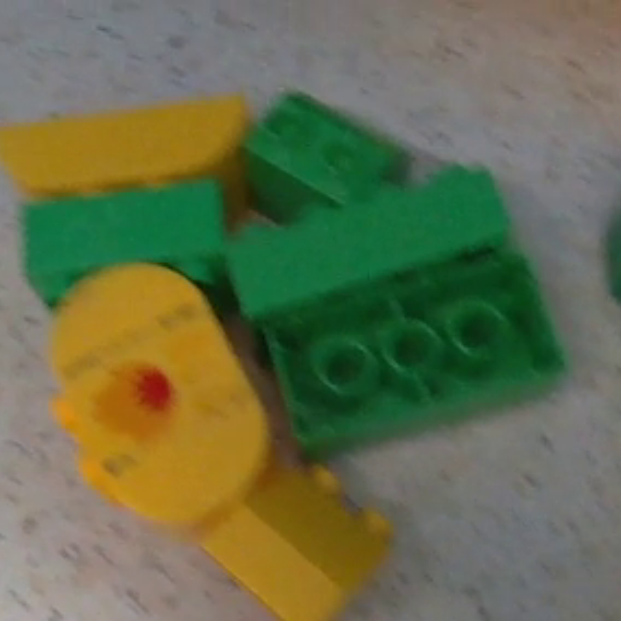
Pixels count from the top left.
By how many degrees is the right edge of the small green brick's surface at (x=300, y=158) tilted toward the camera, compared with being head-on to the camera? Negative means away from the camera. 3
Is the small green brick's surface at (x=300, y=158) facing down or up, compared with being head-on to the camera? Up
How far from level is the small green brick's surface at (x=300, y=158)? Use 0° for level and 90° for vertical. 0°
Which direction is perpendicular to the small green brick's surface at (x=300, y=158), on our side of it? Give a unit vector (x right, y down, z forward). [-0.03, -0.43, -0.90]
